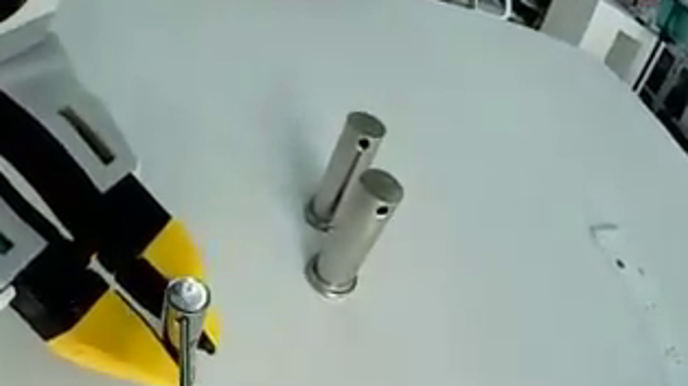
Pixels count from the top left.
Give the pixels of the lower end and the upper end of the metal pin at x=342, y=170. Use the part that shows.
x=312, y=225 and x=371, y=115
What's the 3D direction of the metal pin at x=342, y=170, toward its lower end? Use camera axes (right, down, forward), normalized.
[-0.40, 0.67, 0.63]
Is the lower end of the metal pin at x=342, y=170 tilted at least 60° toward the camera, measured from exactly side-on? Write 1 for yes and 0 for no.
0
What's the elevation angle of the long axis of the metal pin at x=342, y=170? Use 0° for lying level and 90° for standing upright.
85°
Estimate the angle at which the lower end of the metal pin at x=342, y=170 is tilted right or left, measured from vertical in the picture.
29° left
